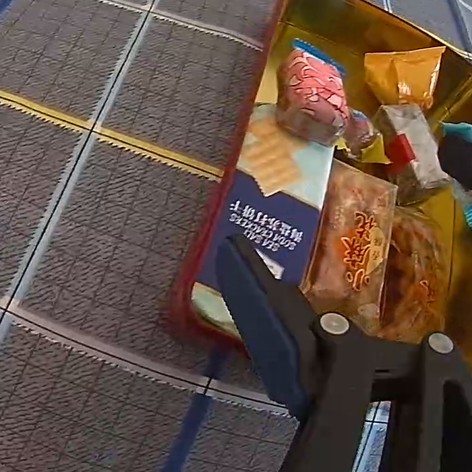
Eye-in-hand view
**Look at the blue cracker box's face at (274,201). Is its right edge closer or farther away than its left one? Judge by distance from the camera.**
farther away

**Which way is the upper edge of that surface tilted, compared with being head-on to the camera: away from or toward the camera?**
away

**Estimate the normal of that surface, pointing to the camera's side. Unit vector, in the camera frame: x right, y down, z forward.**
[0.38, -0.29, -0.88]

